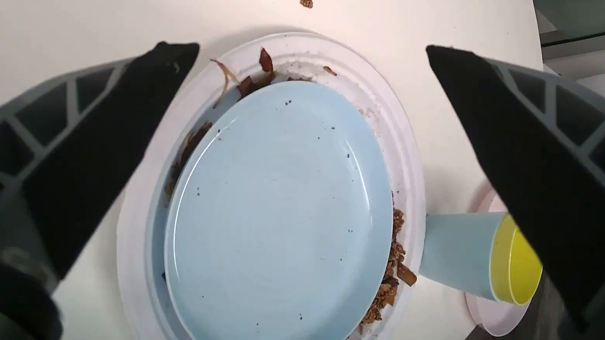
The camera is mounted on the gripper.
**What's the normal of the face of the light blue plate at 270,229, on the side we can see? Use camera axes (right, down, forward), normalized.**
(0.64, 0.10, -0.76)

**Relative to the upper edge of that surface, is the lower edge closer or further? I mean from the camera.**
Further.

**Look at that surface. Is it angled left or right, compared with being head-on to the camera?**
Right.

